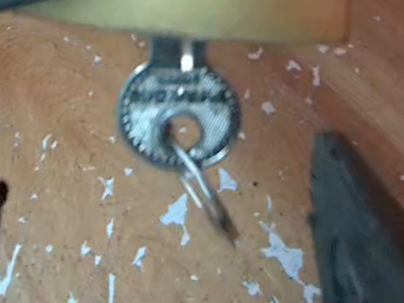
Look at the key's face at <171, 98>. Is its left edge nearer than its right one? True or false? False.
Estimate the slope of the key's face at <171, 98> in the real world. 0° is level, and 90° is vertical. 50°.
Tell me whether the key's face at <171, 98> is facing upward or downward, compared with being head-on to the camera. Down.
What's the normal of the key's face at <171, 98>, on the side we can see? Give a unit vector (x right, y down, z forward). (-0.10, 0.54, -0.84)
